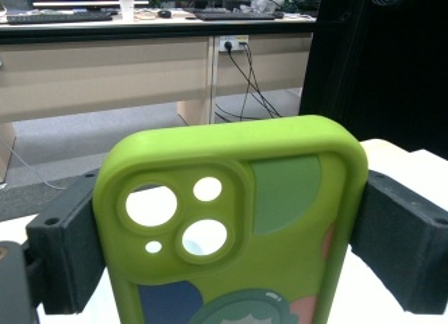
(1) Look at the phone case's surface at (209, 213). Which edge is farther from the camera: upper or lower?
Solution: the lower edge
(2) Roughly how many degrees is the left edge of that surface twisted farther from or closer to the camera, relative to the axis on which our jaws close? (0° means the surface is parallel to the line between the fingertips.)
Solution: 9 degrees closer to the camera
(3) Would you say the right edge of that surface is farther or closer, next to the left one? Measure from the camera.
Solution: farther
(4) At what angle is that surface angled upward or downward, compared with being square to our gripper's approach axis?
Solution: 6 degrees downward
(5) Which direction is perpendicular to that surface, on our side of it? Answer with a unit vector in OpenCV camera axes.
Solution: x=0.21, y=0.39, z=-0.90
